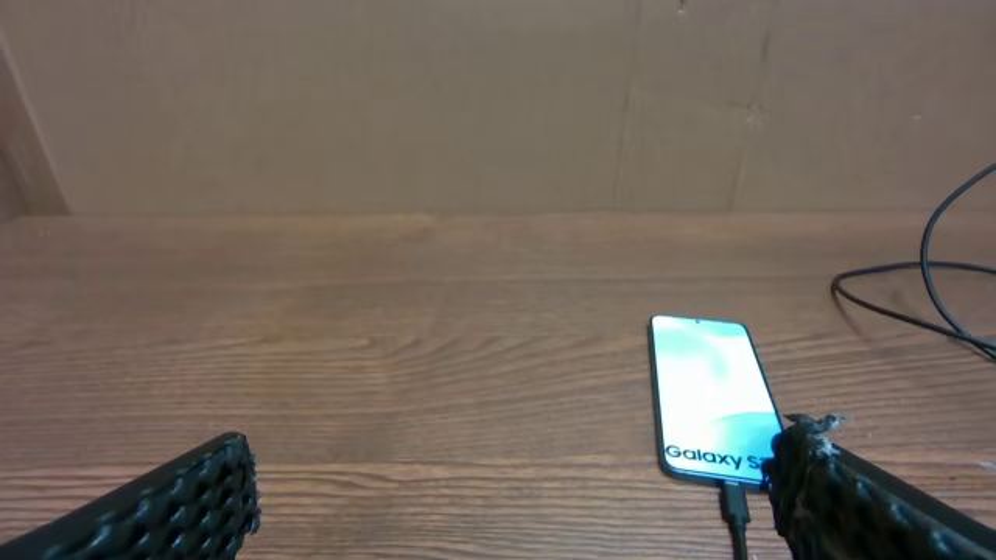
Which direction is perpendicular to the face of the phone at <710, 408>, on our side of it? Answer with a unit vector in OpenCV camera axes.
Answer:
x=-0.01, y=-0.86, z=-0.51
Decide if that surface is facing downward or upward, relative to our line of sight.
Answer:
Up
